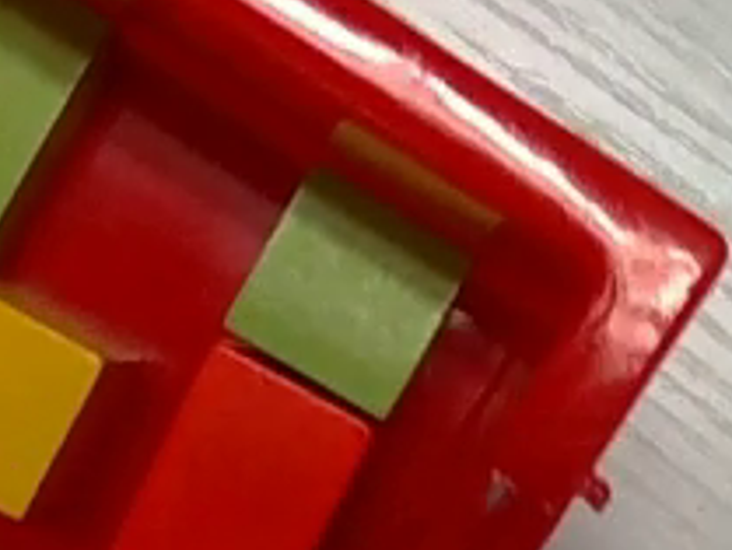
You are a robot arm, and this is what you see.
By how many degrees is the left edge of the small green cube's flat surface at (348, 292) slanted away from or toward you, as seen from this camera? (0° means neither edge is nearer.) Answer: Away by 4°.
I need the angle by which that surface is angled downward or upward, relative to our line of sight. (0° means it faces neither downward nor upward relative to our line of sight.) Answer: Up by 3°.
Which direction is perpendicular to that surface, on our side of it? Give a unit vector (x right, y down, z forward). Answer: [-0.06, -0.06, -1.00]
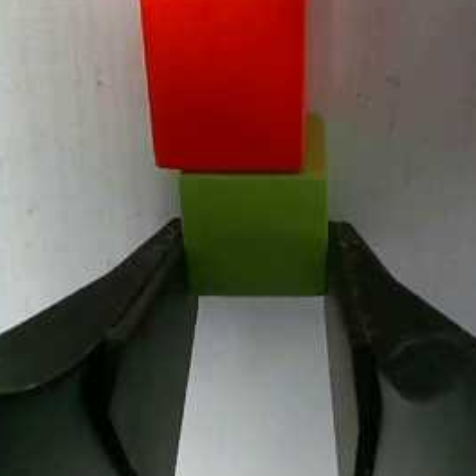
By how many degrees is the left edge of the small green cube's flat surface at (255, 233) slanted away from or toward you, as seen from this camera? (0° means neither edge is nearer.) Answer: Away by 5°.
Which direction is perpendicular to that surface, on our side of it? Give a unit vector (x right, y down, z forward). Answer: [-0.10, 0.54, -0.84]
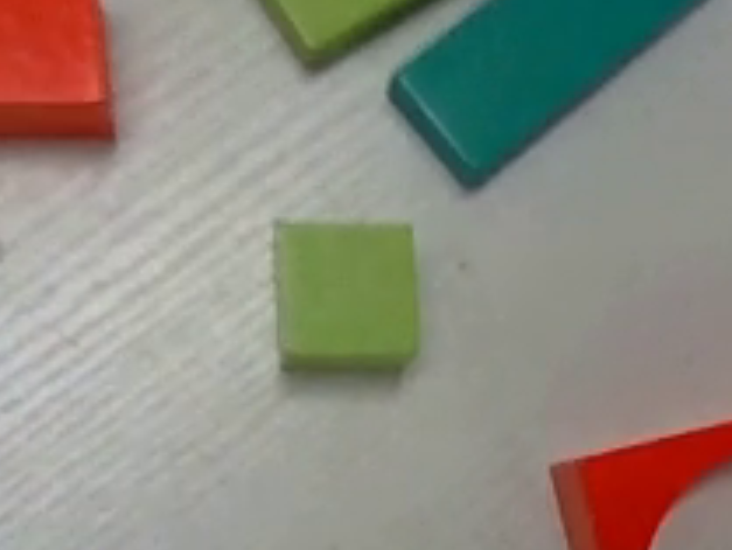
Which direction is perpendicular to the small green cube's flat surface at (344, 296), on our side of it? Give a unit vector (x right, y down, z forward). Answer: [0.09, -0.19, -0.98]
